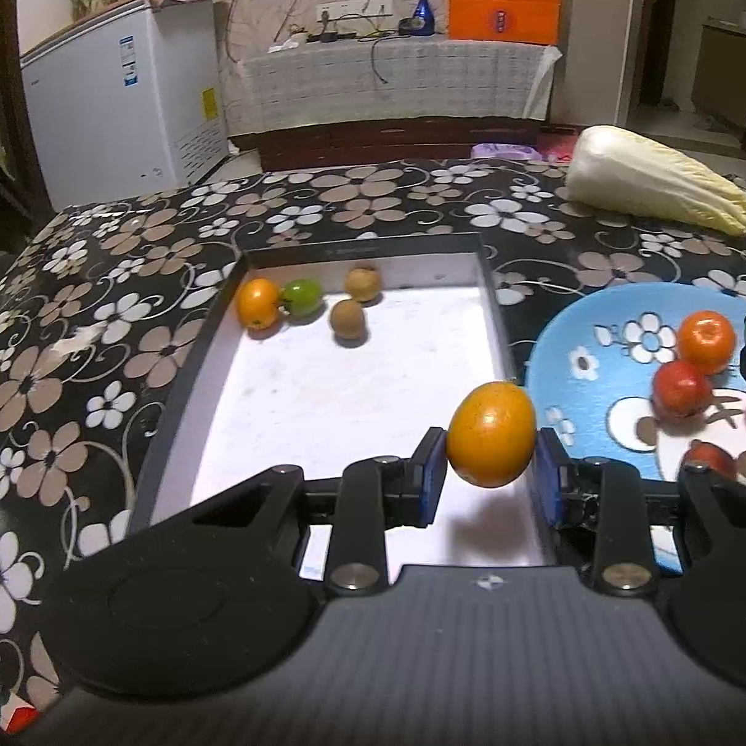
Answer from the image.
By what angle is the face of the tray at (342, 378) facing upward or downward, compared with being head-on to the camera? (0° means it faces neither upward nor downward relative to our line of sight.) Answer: 44° upward
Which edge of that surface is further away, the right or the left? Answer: the left edge
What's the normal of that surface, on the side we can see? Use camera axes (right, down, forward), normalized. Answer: [-0.14, -0.69, -0.71]
